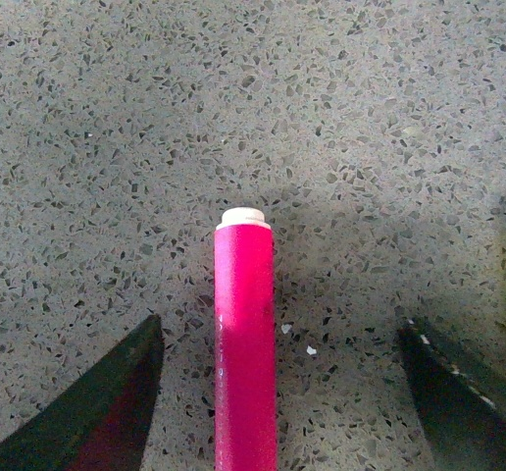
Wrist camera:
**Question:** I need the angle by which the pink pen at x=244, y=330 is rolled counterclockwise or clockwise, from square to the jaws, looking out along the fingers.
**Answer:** Counterclockwise by 2°

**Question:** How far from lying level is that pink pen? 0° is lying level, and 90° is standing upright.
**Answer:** 3°

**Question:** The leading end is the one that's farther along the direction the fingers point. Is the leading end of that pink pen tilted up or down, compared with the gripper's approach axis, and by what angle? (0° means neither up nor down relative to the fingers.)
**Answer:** Up by 53°

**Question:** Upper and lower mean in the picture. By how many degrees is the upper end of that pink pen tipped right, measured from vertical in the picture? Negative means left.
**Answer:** -1

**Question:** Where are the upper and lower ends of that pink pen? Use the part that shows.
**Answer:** x=242, y=208 and x=246, y=470

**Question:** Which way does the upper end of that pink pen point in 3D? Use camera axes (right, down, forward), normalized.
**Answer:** [-0.02, -0.99, 0.14]

